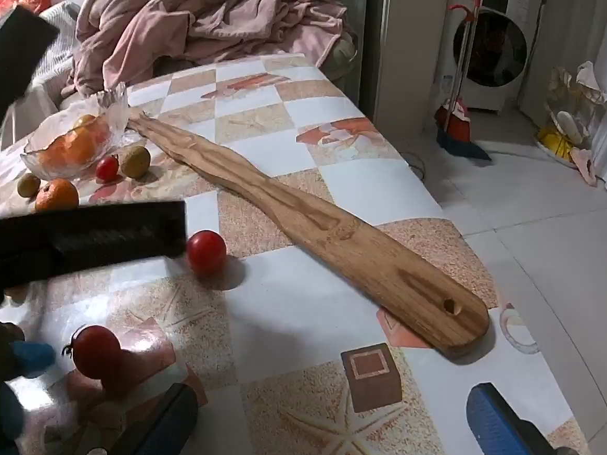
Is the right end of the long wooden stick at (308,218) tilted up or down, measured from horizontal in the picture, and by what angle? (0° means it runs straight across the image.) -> 32° down
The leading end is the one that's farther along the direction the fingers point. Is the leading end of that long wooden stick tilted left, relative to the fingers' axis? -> yes
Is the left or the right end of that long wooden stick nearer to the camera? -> right
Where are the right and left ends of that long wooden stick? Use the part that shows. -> (482,337) and (127,115)
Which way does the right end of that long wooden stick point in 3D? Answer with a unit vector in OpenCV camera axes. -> (0.70, 0.46, -0.55)
